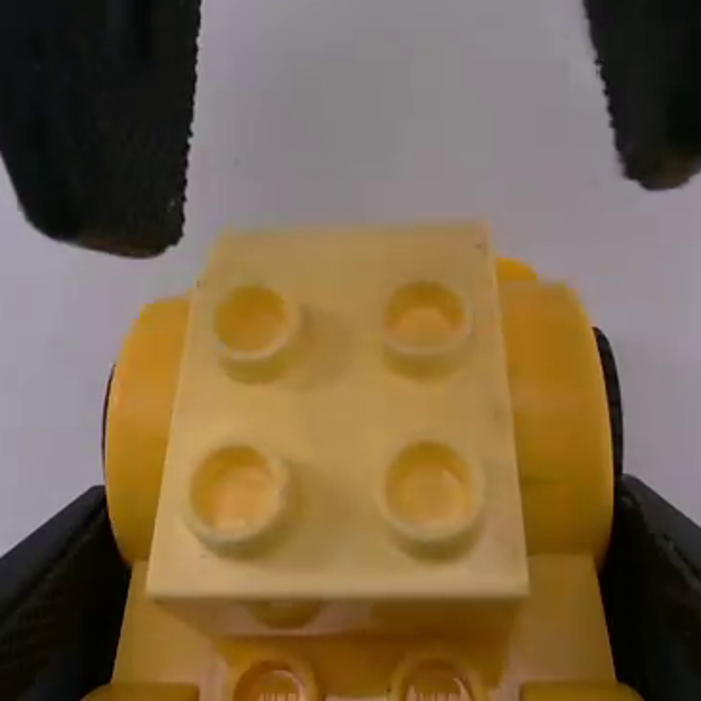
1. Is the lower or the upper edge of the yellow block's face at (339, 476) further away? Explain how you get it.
Normal (right, down, forward): (-0.09, -0.34, -0.94)
Result: Upper.
